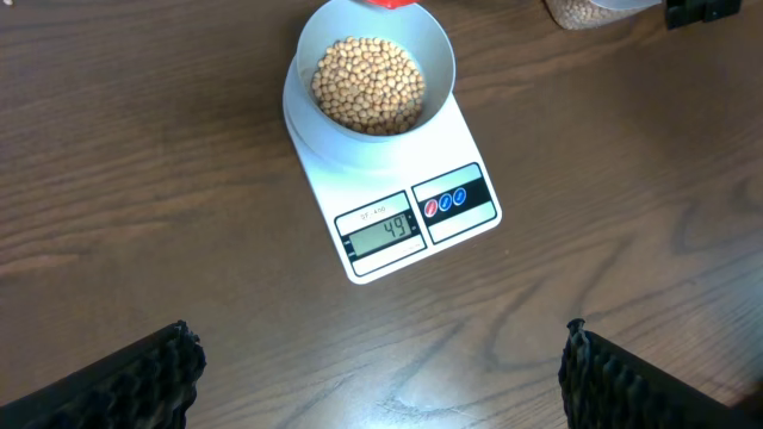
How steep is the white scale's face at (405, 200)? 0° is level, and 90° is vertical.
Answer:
6°
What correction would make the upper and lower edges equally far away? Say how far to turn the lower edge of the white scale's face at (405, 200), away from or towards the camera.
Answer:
turn it 5° away from the camera
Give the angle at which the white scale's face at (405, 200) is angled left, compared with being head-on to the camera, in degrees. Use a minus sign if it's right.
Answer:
-14
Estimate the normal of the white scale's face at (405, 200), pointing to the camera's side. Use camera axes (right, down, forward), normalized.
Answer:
x=0.19, y=-0.05, z=-0.98
